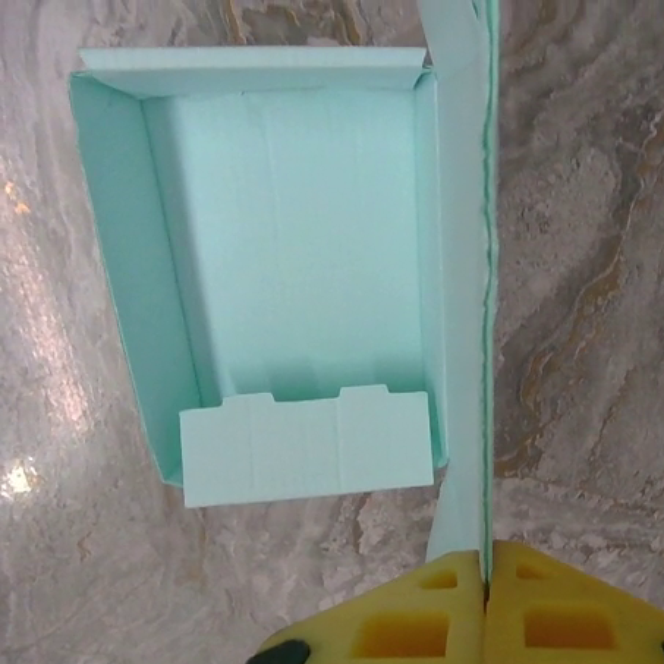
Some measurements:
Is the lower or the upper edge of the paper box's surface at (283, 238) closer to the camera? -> the upper edge
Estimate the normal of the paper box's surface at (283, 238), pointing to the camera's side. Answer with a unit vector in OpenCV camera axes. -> (-0.03, 0.29, -0.96)
